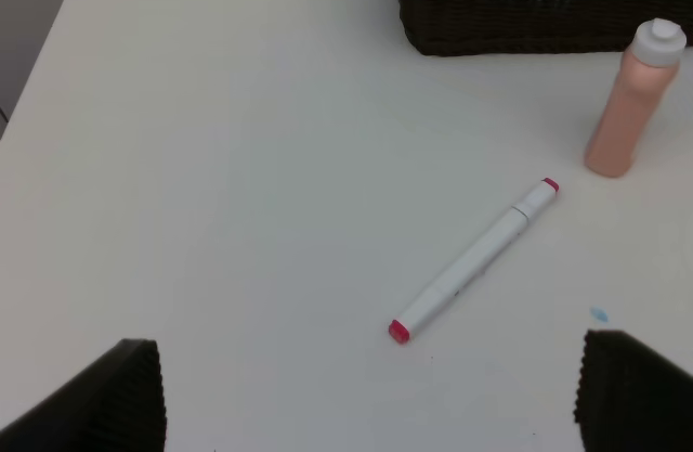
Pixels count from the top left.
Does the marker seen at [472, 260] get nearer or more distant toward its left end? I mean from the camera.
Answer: nearer
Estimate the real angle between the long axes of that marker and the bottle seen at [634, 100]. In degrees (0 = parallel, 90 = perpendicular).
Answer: 79°
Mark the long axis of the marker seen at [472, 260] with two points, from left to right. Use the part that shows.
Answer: [394, 338] and [554, 181]
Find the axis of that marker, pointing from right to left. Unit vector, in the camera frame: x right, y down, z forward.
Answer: [-0.72, 0.61, -0.34]
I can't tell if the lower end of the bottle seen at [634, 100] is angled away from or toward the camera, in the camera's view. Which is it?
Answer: away
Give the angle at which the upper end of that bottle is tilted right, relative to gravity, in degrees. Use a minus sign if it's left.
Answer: -3
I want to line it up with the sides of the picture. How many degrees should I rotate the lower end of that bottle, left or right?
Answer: turn it 22° right
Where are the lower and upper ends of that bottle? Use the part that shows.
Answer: [603, 175] and [666, 20]
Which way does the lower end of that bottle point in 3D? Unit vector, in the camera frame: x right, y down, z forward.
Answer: [-0.02, 0.68, 0.74]
